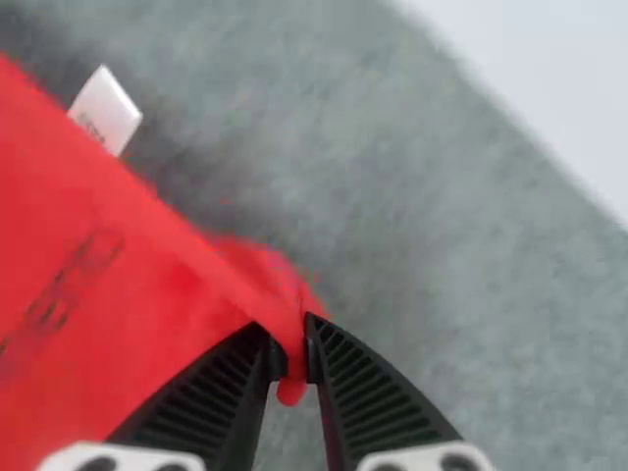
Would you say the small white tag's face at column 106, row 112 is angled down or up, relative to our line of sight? up
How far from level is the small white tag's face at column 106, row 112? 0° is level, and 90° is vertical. 1 degree
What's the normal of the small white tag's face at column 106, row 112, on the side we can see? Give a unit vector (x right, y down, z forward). x=0.44, y=-0.08, z=-0.89
